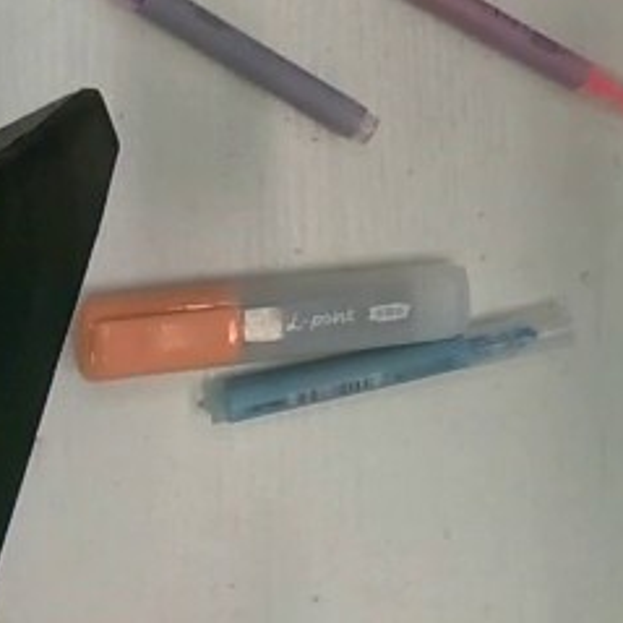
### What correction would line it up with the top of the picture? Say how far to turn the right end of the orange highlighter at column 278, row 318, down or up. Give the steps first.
Ends: right column 469, row 293; left column 76, row 344
Result: turn it down by 7 deg

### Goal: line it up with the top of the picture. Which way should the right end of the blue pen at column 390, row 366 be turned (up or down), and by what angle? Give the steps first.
Ends: right column 571, row 323; left column 203, row 409
Result: turn it down by 13 deg

